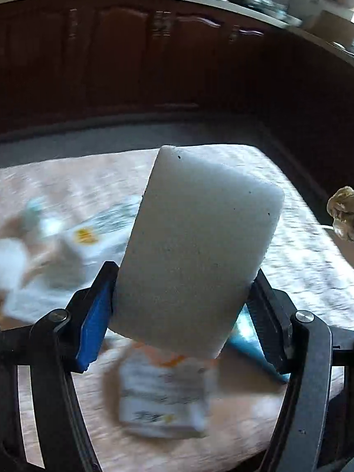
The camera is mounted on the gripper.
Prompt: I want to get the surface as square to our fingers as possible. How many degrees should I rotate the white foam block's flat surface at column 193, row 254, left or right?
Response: turn it 4° right

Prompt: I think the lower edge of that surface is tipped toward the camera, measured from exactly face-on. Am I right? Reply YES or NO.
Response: NO

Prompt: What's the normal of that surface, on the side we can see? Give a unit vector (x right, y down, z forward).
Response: [-0.06, 0.16, -0.99]

